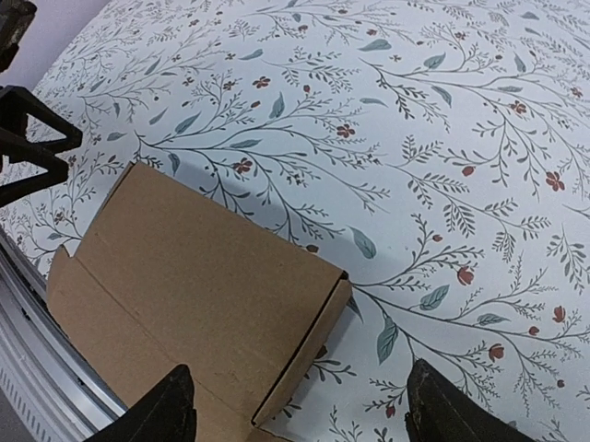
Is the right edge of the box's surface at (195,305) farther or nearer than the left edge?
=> nearer
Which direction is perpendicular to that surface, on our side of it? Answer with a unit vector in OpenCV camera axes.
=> (-0.20, -0.36, -0.91)
